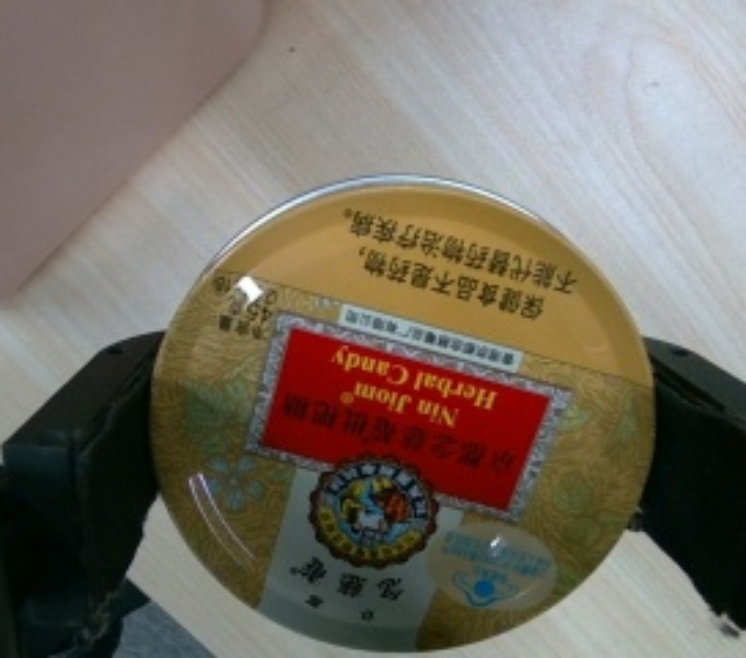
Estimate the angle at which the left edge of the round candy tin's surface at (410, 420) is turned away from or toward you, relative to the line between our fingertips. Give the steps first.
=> Normal (right, down, forward): (0.01, 0.20, -0.98)
Line between the fingertips: (1.00, 0.01, 0.07)
Result: Away by 3°
